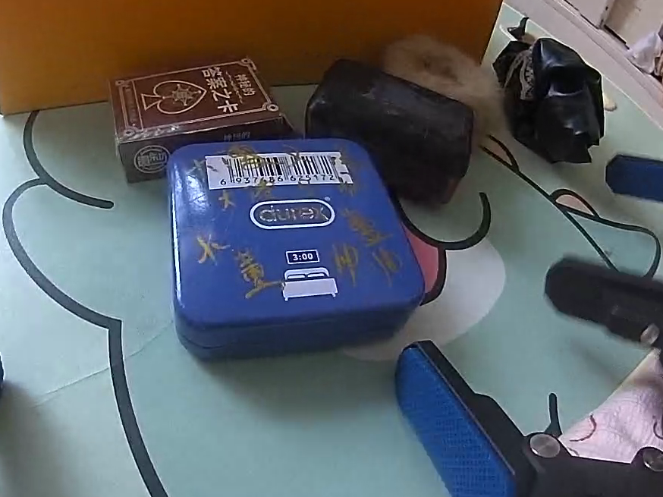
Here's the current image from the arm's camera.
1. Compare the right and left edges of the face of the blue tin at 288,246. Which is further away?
Right.
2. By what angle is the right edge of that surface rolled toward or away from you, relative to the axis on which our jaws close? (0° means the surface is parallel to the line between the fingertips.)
1° toward.
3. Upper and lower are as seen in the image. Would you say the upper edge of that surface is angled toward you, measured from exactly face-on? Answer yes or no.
No.
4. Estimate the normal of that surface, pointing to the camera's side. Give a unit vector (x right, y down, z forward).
x=0.23, y=-0.58, z=-0.78
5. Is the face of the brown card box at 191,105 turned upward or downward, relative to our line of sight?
Up.
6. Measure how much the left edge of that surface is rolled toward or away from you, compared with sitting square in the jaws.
3° away.
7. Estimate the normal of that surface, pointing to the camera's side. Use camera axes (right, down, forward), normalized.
x=0.18, y=-0.57, z=-0.80
